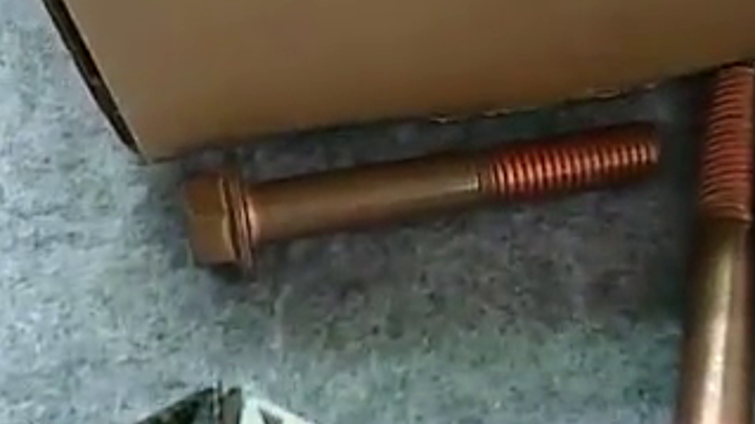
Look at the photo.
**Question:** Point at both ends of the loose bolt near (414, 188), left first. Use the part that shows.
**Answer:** (186, 224) and (659, 149)

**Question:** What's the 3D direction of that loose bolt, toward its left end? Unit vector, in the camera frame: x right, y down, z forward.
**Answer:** [-0.98, 0.15, -0.12]

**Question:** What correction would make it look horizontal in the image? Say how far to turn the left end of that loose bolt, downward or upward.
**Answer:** Turn it upward by 9°

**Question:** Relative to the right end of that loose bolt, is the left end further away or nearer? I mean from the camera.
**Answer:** Nearer

